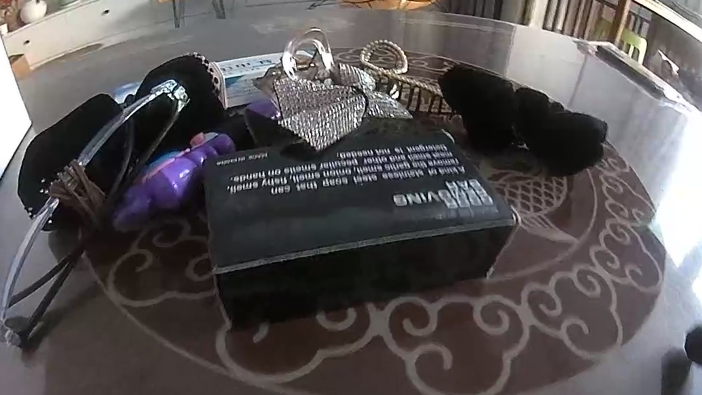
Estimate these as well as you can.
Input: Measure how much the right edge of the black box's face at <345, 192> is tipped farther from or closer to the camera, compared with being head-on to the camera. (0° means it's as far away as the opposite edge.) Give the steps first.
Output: Normal (right, down, forward): [0.06, -0.75, -0.66]
Result: farther from the camera by 4 degrees
